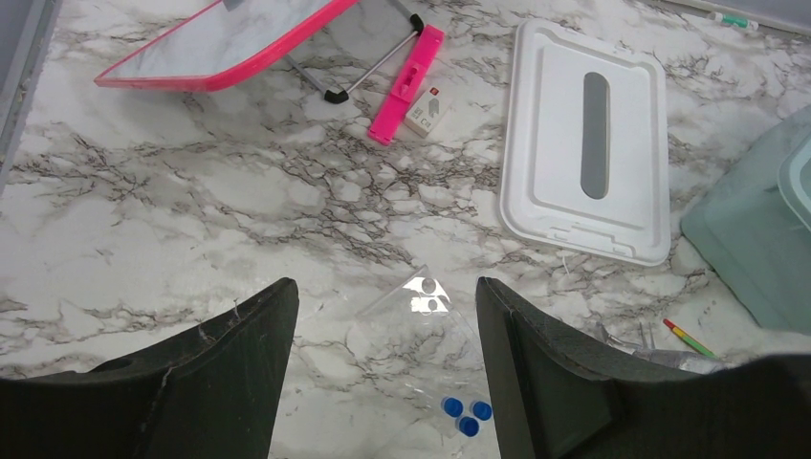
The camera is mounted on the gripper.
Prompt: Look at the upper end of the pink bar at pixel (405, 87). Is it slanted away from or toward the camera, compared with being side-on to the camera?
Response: away from the camera

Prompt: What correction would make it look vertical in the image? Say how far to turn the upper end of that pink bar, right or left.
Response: turn it left by 28°

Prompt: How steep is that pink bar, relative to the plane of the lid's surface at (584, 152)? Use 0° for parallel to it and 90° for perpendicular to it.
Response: 3°

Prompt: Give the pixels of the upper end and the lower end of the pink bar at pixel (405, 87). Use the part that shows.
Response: (436, 28) and (377, 141)

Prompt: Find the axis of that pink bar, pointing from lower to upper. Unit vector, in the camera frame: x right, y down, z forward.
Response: [0.41, -0.87, 0.28]

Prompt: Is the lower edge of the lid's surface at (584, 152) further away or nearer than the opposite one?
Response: nearer

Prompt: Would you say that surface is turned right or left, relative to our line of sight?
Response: right

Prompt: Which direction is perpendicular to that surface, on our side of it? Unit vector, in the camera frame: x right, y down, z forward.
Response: [0.21, -0.27, -0.94]

